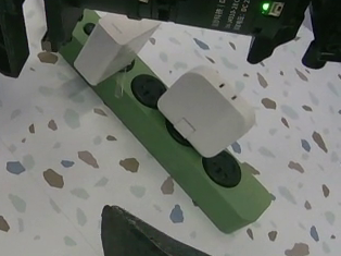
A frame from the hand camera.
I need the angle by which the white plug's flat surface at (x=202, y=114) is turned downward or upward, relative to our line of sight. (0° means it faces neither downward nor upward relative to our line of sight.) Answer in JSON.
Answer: {"direction": "down", "degrees": 25}
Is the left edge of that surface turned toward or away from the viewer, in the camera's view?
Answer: away
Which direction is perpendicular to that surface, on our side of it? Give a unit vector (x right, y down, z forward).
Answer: x=-0.51, y=0.39, z=-0.76
